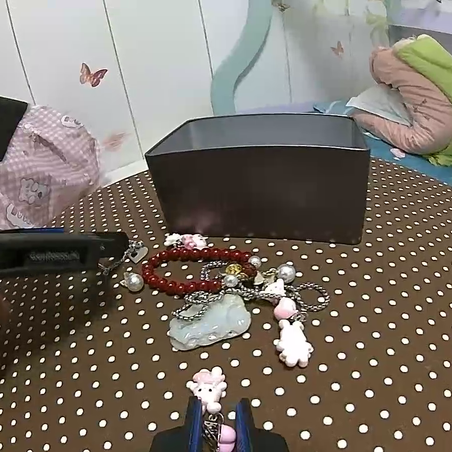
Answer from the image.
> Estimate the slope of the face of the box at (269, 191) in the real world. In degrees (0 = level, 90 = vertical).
89°
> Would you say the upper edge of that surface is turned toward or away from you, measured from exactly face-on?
toward me
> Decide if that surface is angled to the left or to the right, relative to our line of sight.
to the left
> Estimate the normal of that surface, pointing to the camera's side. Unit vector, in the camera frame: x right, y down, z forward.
x=-0.24, y=0.55, z=-0.80
